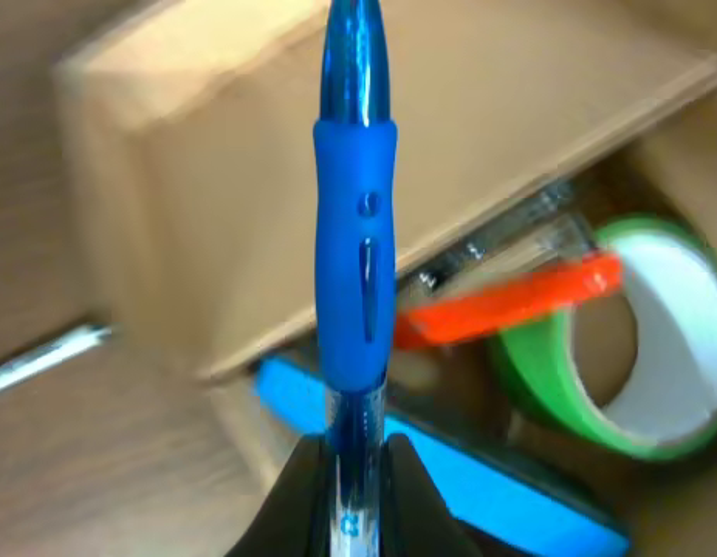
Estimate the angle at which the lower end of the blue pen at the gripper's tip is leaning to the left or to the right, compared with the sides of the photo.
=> 0 degrees
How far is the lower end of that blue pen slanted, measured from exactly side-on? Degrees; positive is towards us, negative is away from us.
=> -15
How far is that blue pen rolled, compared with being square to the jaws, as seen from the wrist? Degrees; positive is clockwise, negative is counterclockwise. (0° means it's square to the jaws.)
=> 0
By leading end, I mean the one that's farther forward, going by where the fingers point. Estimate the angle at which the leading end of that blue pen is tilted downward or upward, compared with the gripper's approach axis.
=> 75 degrees up
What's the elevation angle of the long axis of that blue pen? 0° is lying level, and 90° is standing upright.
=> 12 degrees
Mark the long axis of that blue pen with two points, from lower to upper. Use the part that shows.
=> column 356, row 556 and column 357, row 0
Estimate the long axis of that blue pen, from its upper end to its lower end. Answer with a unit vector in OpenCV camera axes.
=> x=0.00, y=0.98, z=0.19
